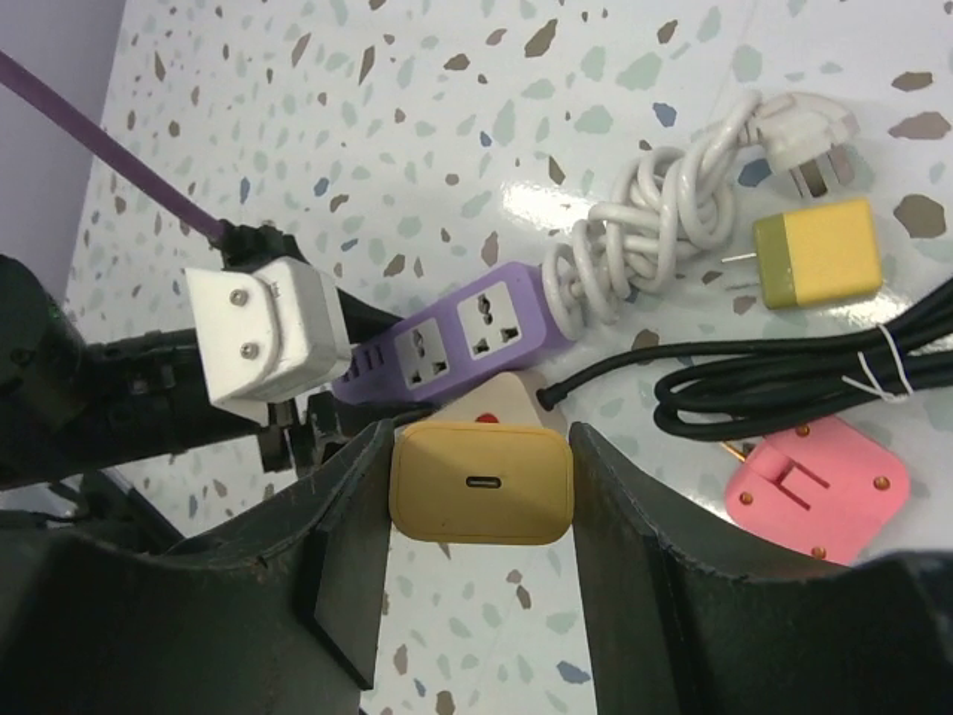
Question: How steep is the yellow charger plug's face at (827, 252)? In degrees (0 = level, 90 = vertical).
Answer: 1 degree.

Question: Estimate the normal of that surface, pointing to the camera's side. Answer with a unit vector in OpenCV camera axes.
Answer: [-0.51, -0.01, -0.86]

